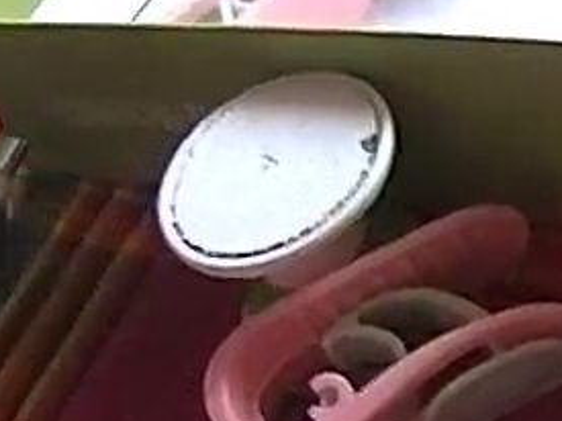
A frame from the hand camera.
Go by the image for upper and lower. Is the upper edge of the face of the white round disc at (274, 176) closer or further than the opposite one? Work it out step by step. Normal (right, down, forward): [-0.40, -0.65, -0.64]
Result: further
